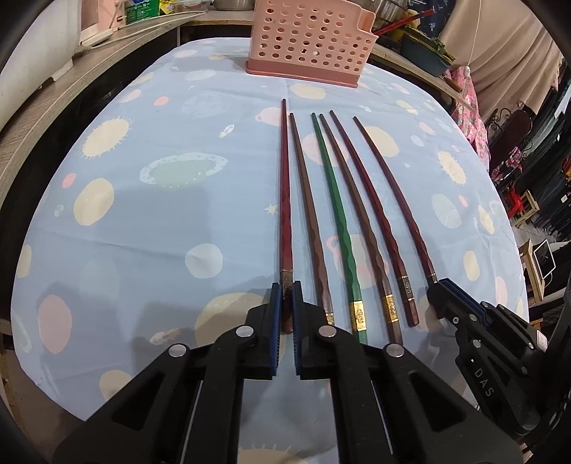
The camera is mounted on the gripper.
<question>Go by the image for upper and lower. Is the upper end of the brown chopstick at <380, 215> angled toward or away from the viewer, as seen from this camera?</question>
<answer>away</answer>
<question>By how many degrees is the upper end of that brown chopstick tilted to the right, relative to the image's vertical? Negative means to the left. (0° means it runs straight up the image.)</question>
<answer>-21</answer>
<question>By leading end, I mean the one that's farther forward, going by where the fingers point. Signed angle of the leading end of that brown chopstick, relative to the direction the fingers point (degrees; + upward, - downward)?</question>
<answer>50</answer>
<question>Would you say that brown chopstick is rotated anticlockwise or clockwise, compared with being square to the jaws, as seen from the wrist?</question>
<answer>anticlockwise</answer>
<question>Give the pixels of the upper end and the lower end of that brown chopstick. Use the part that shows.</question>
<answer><330, 110> and <414, 326></answer>
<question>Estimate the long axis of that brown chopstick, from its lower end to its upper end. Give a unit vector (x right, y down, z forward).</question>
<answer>[-0.17, -0.89, 0.42]</answer>
